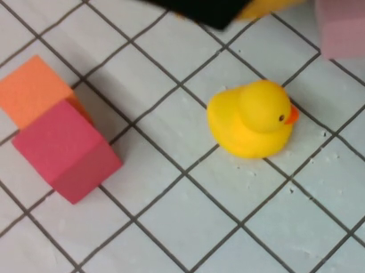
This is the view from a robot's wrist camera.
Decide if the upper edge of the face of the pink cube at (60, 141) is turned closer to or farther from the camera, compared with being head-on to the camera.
Farther from the camera
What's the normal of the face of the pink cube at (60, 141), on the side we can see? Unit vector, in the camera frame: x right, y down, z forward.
x=-0.20, y=-0.40, z=-0.90
